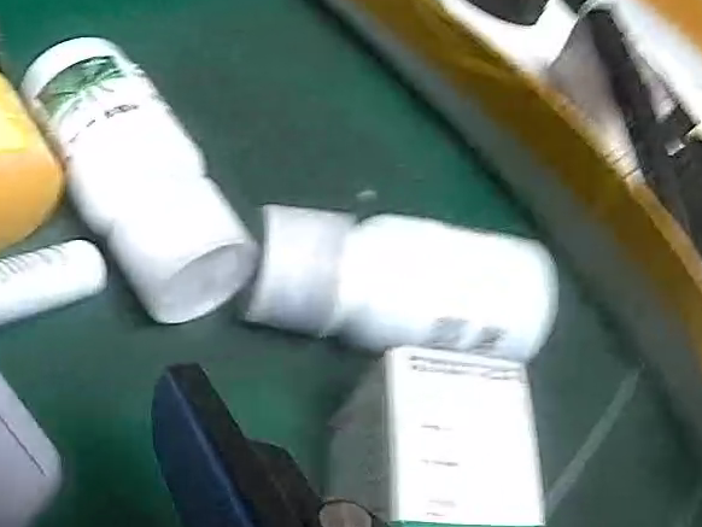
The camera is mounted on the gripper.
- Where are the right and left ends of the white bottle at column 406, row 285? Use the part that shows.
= column 556, row 308 and column 253, row 260
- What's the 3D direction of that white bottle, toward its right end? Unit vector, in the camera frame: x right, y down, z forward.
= [0.95, 0.16, 0.26]
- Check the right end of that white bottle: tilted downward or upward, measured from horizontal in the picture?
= down
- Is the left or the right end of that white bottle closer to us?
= left
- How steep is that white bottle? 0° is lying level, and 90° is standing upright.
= 3°
